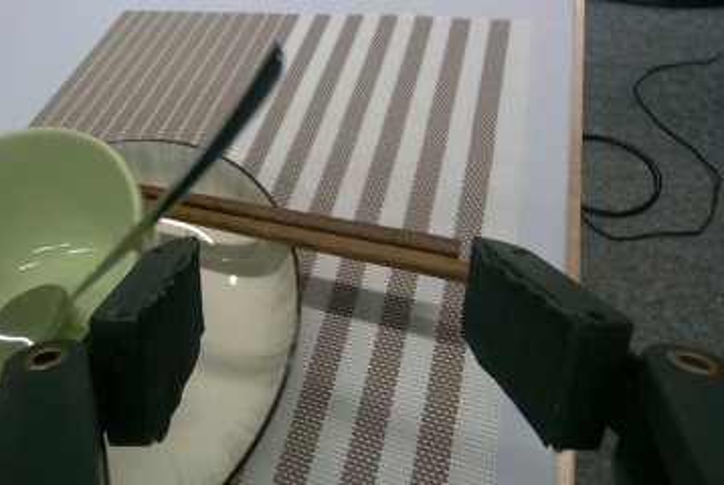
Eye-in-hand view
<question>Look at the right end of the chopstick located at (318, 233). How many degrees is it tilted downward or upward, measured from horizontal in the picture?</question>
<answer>Downward by 11 deg</answer>
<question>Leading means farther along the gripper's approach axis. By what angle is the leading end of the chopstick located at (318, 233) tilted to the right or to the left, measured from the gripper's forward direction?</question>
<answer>To the left by 68 deg</answer>
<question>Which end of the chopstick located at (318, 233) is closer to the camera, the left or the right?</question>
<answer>The right end</answer>
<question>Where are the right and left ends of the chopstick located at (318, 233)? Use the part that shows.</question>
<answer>(469, 262) and (172, 205)</answer>
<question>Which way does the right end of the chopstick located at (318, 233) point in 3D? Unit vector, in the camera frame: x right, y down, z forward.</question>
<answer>x=0.97, y=0.19, z=-0.18</answer>
